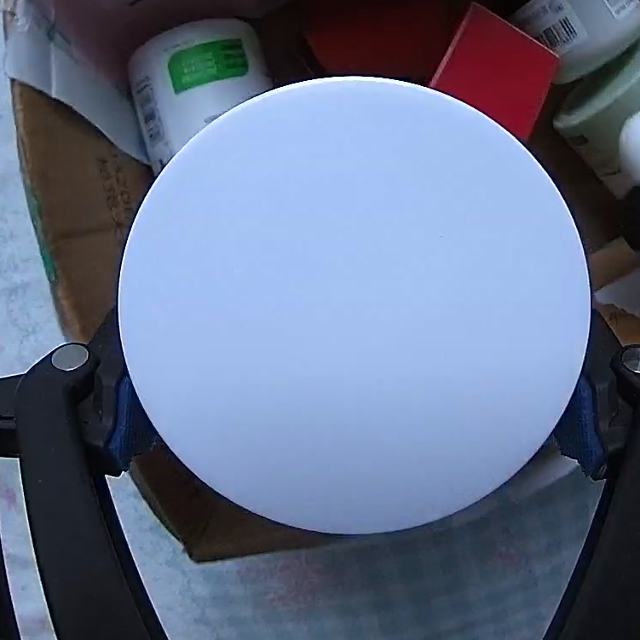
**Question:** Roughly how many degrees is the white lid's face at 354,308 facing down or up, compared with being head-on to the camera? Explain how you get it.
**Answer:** Normal (right, down, forward): x=-0.04, y=0.07, z=-1.00
Result: 2° down

